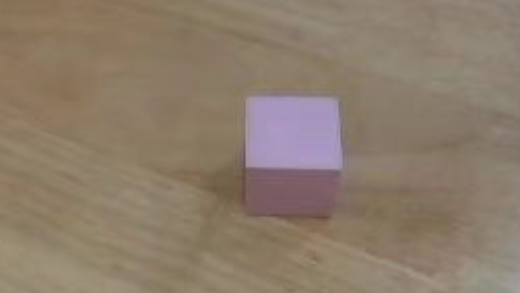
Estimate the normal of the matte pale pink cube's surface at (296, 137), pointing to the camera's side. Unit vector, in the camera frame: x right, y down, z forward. (0.04, -0.59, -0.81)
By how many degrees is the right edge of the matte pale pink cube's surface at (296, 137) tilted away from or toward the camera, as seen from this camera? Away from the camera by 5°.
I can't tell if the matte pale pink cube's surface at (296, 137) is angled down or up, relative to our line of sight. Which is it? Up.
